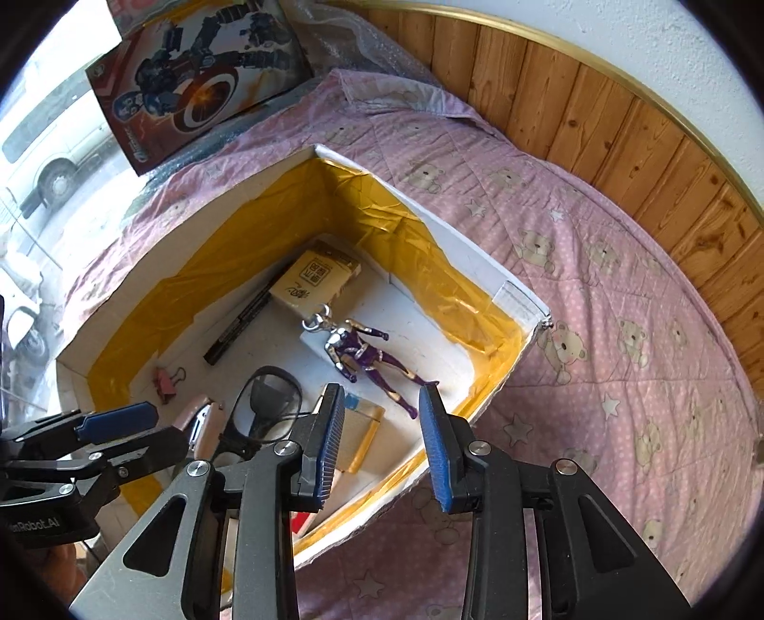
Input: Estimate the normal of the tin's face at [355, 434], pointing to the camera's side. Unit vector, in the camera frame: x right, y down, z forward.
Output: (-0.03, -0.41, -0.91)
